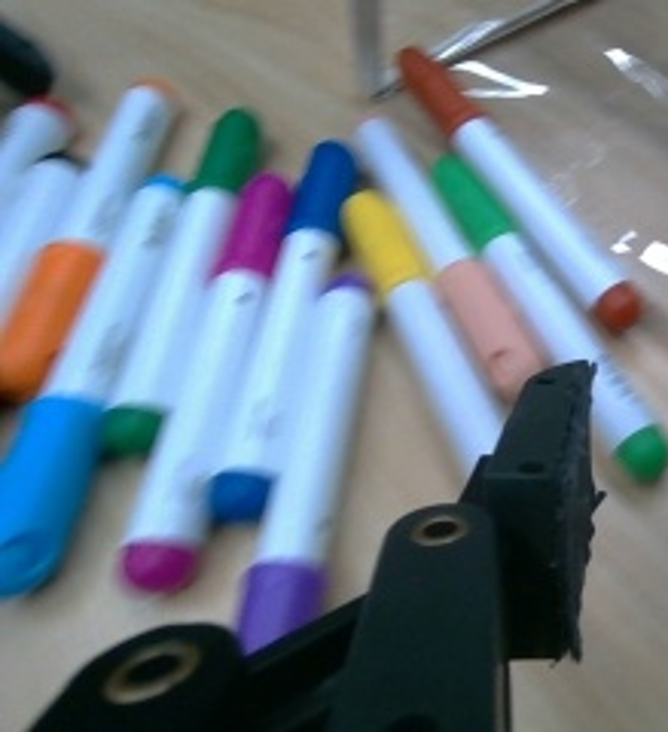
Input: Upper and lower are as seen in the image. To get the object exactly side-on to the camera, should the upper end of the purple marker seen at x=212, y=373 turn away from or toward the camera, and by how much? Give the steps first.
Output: Ends: upper x=272, y=175; lower x=147, y=590
Axis, lower to upper (right, down, forward): (0.13, -0.83, 0.55)
Result: turn it 34° toward the camera
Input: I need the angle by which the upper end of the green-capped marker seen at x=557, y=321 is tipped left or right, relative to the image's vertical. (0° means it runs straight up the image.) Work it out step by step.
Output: Ends: upper x=439, y=159; lower x=667, y=473
Result: 36° left
